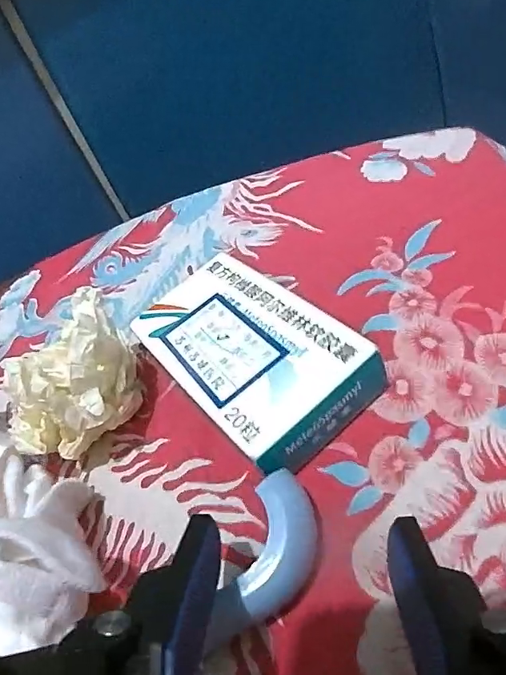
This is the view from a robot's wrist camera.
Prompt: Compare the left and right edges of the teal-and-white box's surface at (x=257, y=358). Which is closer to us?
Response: right

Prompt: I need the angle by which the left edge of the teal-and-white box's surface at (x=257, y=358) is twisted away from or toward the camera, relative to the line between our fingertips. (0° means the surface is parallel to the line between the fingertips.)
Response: away by 16 degrees

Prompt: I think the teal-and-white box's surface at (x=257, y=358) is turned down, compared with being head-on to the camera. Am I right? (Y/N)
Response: N

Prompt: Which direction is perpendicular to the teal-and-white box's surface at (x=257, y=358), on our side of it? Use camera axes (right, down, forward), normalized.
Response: [-0.35, -0.64, -0.68]

